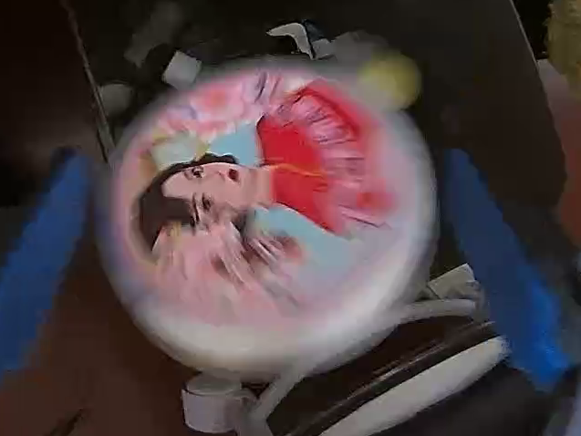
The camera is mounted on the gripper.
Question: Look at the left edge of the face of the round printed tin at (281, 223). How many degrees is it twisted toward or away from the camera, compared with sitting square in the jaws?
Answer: 1 degree toward the camera

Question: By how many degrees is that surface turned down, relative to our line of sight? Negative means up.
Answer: -19

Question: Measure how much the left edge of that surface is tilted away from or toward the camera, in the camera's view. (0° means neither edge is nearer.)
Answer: 3 degrees toward the camera

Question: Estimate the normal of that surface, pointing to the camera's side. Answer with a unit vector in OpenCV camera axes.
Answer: (0.06, -0.33, -0.94)

